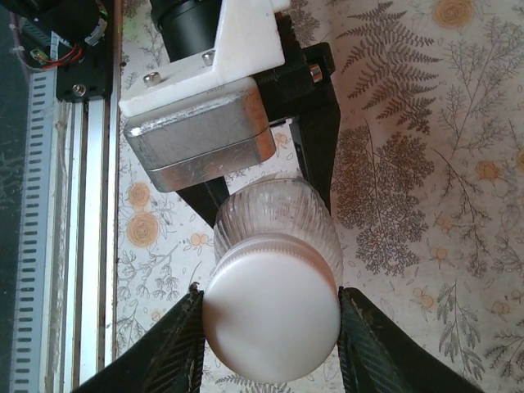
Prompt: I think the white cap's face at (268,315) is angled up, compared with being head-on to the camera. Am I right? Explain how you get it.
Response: Normal (right, down, forward): x=-0.06, y=0.11, z=-0.99
Result: No

